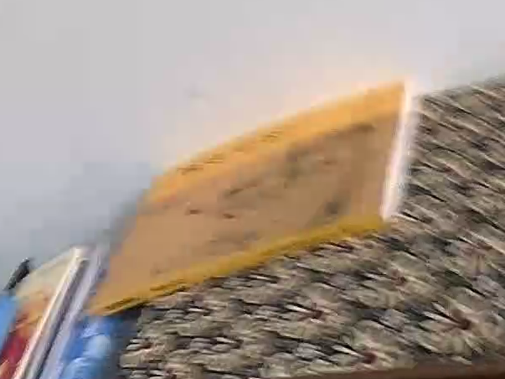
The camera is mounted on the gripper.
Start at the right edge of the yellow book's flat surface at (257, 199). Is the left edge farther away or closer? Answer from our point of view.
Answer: Farther away
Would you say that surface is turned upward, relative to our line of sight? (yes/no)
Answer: Yes
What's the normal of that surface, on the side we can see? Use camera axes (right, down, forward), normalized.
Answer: [-0.53, -0.73, -0.44]
